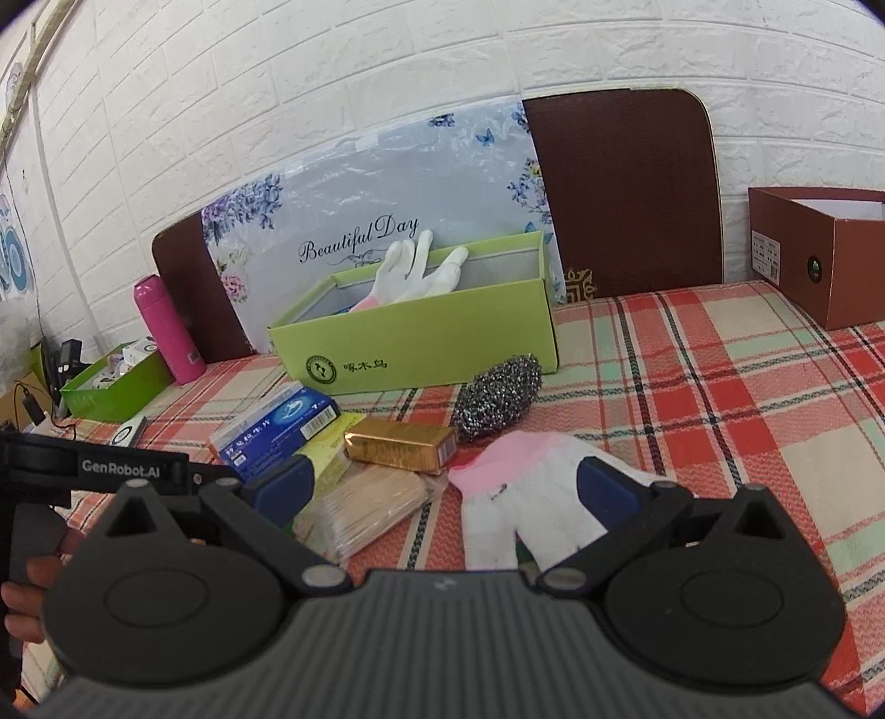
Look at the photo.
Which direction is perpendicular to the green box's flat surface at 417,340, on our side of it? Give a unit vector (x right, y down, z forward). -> x=-0.21, y=0.55, z=-0.81
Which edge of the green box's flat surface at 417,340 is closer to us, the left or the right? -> right
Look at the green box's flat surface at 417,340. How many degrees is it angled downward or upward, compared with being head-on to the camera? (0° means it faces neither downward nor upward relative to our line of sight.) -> down by 32 degrees
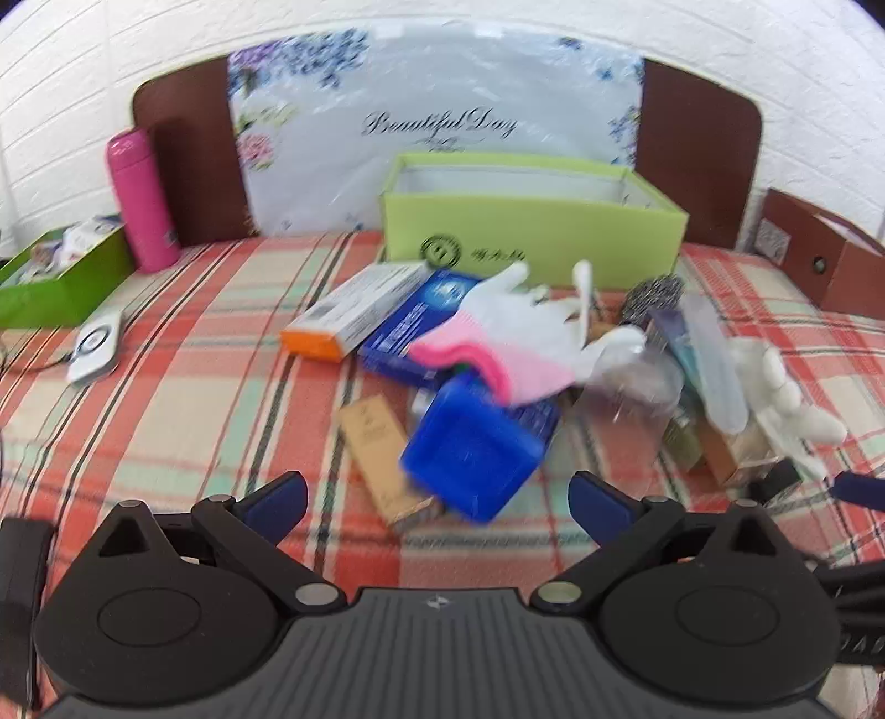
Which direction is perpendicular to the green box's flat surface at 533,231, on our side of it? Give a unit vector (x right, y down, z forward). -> x=0.00, y=0.68, z=-0.73
